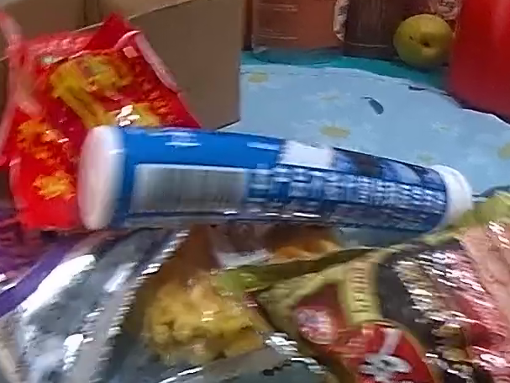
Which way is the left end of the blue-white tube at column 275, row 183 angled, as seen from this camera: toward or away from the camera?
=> toward
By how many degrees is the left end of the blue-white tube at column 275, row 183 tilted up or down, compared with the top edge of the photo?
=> 5° up
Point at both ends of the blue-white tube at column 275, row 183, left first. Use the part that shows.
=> column 79, row 178 and column 470, row 211
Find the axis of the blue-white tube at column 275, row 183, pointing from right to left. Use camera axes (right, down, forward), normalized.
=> x=-0.84, y=-0.07, z=-0.55
